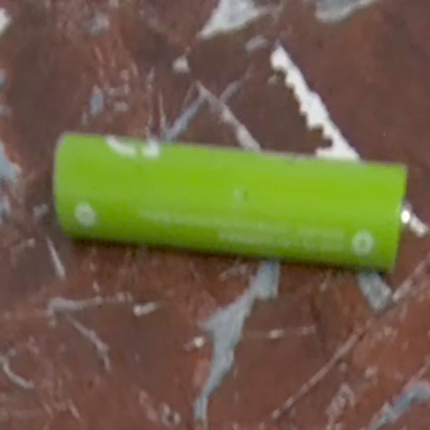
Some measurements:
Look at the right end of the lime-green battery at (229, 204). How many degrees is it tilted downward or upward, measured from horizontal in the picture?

5 degrees down

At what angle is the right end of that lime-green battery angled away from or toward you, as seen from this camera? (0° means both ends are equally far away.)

8 degrees toward

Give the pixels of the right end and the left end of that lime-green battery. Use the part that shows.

(402, 220) and (53, 187)

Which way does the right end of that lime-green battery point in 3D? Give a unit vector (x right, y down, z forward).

[0.99, 0.07, -0.14]

